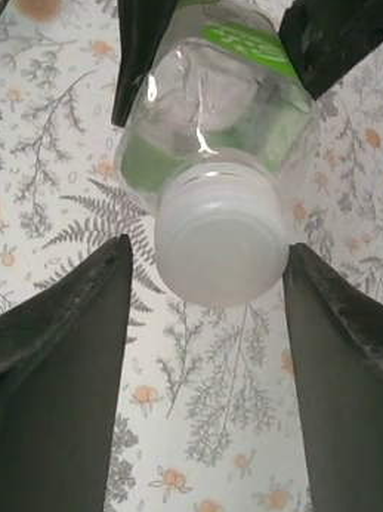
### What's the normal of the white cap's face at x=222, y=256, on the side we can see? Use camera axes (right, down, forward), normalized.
[0.06, 0.56, -0.82]

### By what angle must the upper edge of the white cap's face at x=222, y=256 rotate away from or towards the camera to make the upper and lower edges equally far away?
turn it away from the camera by 35 degrees

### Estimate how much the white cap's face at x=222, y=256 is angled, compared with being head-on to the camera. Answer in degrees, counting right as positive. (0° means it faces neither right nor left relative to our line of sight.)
8

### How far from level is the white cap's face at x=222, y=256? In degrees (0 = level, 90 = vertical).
51 degrees

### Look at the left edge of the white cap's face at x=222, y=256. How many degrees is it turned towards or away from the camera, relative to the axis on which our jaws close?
towards by 6 degrees

